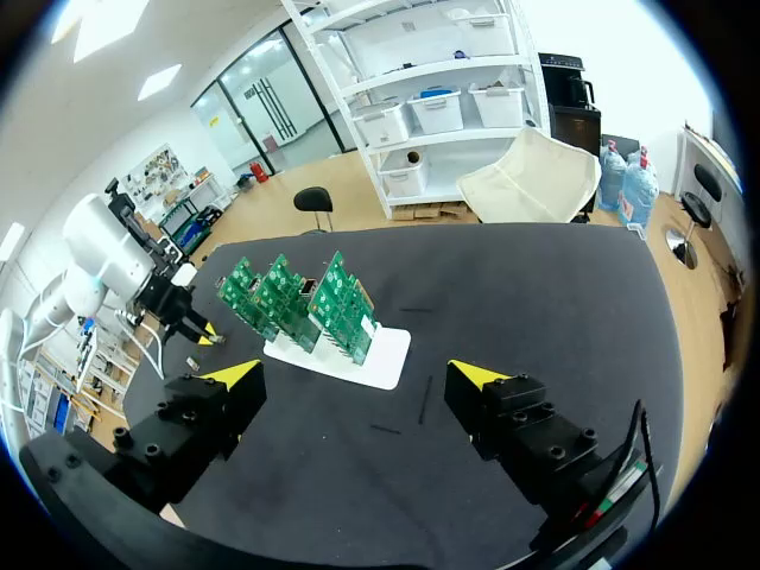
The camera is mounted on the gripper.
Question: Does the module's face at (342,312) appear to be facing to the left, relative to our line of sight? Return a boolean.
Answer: False

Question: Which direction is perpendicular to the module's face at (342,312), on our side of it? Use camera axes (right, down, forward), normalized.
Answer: (0.91, 0.03, -0.41)

